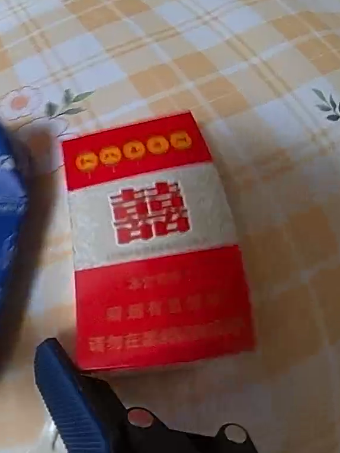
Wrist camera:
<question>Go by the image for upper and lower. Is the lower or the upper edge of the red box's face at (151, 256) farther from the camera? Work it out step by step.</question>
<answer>Normal (right, down, forward): x=0.04, y=-0.47, z=-0.88
Result: upper</answer>
